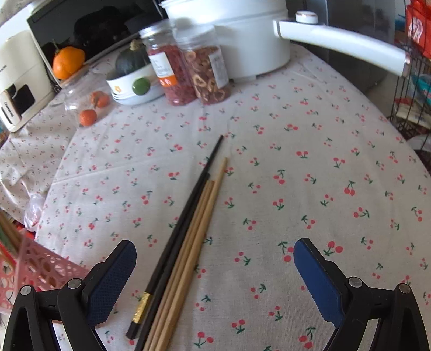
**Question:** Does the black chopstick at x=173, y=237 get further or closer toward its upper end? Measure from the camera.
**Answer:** Further.

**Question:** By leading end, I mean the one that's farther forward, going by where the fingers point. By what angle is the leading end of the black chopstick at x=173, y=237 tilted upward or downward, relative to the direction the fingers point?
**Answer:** 43° up.

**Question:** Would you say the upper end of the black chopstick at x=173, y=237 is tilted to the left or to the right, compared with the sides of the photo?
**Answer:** Right.

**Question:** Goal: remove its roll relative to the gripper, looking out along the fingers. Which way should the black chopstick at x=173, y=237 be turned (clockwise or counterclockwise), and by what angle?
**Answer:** Turn it 29° CCW.

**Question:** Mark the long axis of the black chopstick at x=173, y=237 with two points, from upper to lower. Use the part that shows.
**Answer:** x=223, y=135 and x=128, y=338

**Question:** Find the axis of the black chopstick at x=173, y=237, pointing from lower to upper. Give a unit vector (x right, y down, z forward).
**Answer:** [0.35, -0.77, 0.53]

